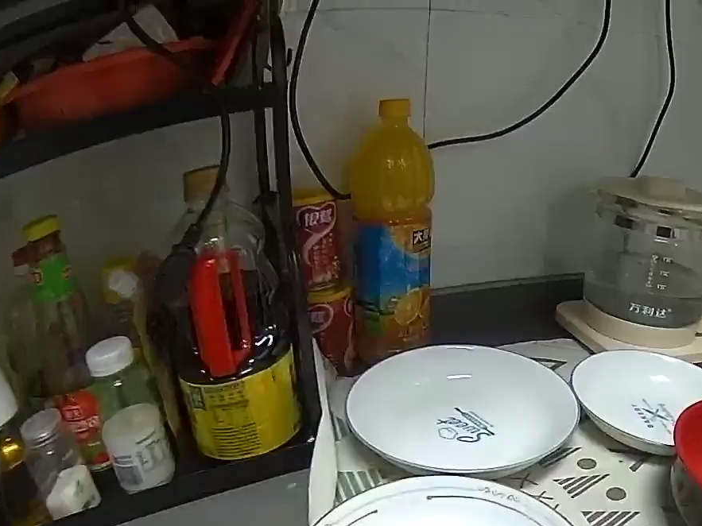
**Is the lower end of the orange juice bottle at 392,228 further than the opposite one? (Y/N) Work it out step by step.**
Ends: lower 393,360; upper 395,99
Axis, upper to lower (right, down, forward): x=0.05, y=0.97, z=0.23
Result: Y

